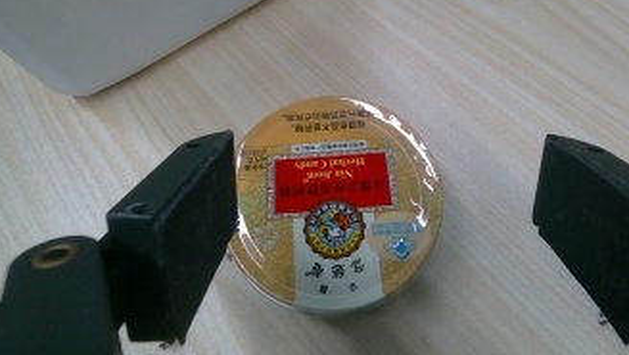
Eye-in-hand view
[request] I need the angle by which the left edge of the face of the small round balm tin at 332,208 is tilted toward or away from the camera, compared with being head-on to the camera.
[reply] away from the camera by 2 deg
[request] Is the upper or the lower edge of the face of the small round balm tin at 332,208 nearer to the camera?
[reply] the lower edge
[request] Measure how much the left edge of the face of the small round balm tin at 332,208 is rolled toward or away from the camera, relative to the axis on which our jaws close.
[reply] away from the camera by 1 deg
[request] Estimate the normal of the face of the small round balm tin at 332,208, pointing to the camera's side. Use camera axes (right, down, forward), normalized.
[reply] x=-0.07, y=-0.37, z=-0.93
